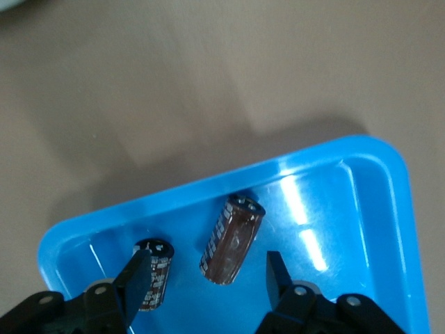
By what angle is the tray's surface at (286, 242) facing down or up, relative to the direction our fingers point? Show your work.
Normal (right, down, forward): (0.00, 0.25, -0.97)
Fingers: (0.01, -0.08, 1.00)
Result: 10 degrees down

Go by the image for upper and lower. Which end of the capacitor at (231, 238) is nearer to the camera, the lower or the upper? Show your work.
Ends: upper (248, 197); lower (214, 282)
Axis, lower to upper (right, down, forward): (0.34, -0.92, -0.22)
Result: The upper end

